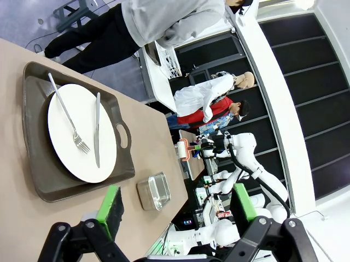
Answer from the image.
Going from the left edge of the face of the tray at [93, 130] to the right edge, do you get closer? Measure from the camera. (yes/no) no
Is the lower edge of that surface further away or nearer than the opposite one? nearer
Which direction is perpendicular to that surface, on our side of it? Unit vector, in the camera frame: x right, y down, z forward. [0.90, -0.30, -0.32]
